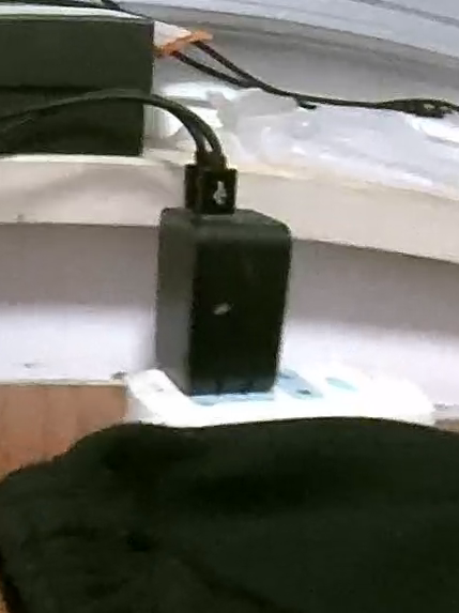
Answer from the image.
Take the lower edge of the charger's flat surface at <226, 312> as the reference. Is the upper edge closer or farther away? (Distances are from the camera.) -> closer
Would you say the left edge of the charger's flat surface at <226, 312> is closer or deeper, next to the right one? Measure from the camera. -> closer
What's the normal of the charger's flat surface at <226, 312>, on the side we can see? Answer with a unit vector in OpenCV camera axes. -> x=0.32, y=0.29, z=-0.90
